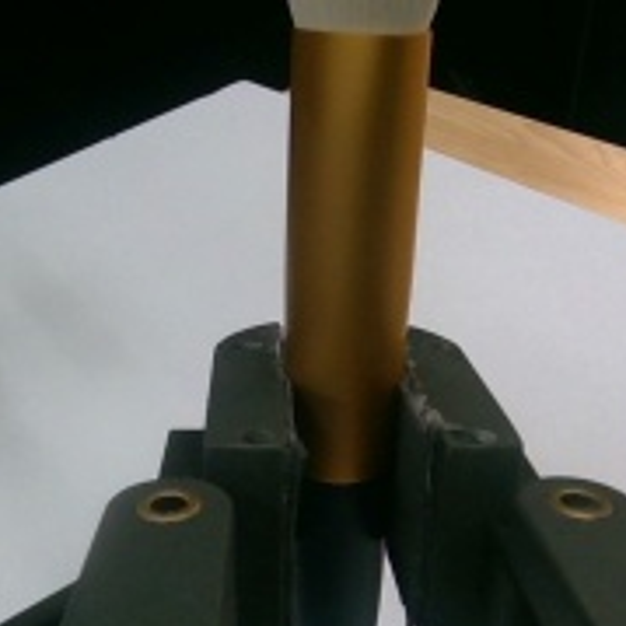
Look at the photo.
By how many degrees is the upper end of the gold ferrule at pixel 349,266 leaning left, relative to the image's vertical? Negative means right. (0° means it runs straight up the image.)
-3
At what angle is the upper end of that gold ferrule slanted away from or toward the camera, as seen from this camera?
13° toward
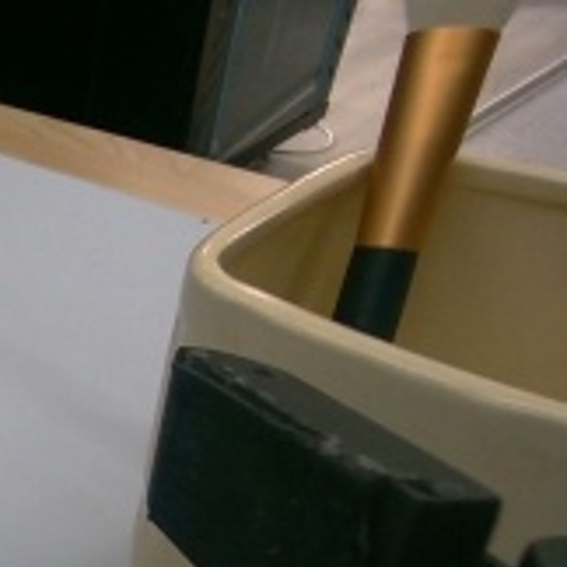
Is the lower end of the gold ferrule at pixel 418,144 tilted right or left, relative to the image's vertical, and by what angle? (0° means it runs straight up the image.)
20° left
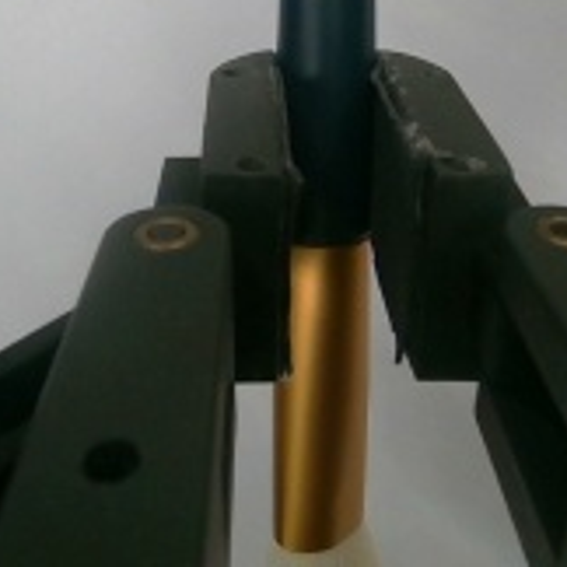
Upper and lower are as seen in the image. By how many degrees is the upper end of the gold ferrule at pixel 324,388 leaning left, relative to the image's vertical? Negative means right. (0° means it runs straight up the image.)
-3
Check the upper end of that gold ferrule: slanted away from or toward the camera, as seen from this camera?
Toward
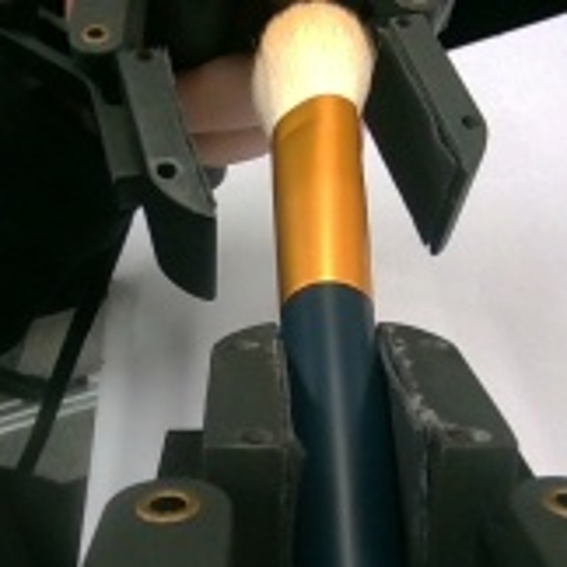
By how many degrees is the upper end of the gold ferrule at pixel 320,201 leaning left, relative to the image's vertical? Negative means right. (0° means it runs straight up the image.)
4
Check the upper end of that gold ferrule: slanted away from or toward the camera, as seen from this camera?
Away
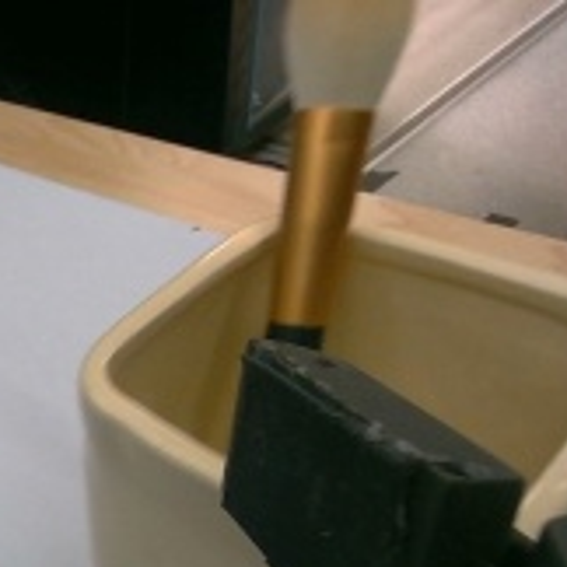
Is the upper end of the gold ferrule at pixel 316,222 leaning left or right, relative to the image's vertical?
Right
